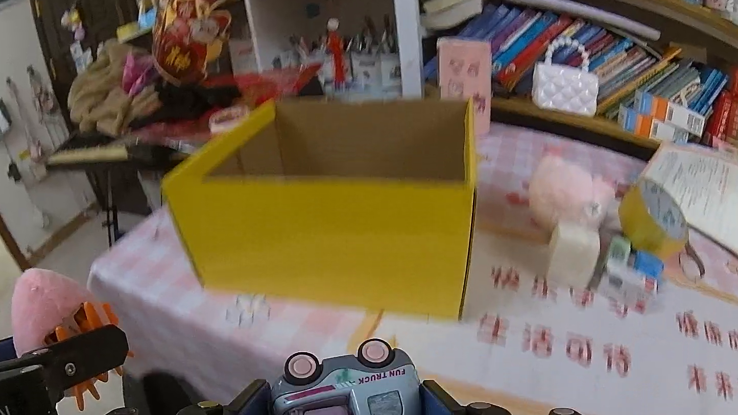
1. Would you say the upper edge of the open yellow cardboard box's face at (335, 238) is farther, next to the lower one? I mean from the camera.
No
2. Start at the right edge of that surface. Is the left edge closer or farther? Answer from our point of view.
Farther
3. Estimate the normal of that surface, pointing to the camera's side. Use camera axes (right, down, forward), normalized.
[-0.24, 0.51, -0.82]
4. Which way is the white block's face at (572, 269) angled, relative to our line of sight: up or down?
Down
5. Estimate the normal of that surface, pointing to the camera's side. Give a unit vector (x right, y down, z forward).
[-0.33, 0.54, -0.78]
